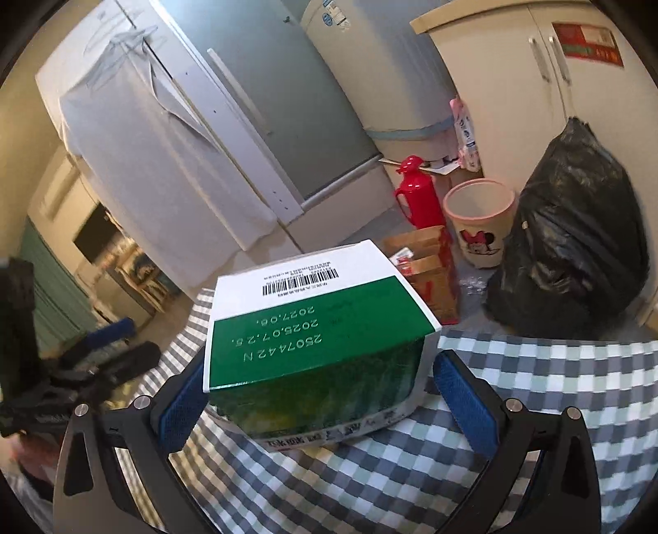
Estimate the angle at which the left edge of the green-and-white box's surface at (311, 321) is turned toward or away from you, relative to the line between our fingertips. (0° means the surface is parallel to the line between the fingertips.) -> 5° away from me
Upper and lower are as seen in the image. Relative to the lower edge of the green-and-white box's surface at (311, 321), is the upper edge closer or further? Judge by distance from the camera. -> Further
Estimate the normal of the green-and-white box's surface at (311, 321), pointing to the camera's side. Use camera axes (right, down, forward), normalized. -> x=-0.09, y=-0.81, z=-0.58
